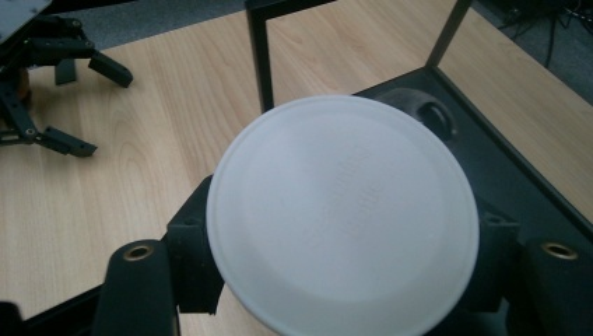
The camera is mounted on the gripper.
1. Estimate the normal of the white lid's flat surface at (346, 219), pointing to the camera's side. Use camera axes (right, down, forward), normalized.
x=-0.01, y=-0.43, z=-0.90
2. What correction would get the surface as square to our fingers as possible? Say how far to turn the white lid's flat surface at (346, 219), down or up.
Turn it down by 44 deg
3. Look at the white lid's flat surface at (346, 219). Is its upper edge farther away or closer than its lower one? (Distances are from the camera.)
Farther away
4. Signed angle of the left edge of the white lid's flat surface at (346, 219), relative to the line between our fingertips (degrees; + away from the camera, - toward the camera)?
1
